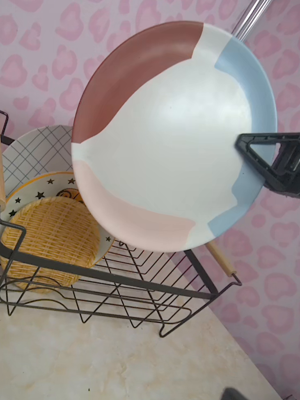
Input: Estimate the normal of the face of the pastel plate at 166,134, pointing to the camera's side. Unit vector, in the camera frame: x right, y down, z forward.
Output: (0.19, 0.18, -0.97)
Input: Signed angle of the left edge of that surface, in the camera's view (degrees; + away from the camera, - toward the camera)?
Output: -13
